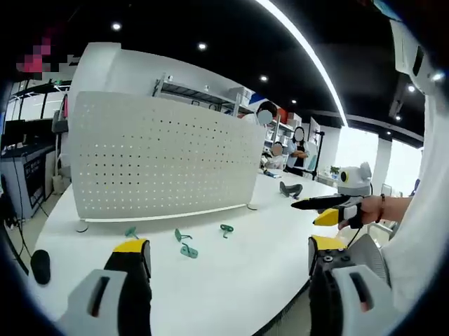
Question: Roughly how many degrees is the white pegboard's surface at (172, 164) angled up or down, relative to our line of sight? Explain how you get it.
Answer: Normal (right, down, forward): x=0.59, y=0.26, z=-0.77
Result: Down by 14 deg.

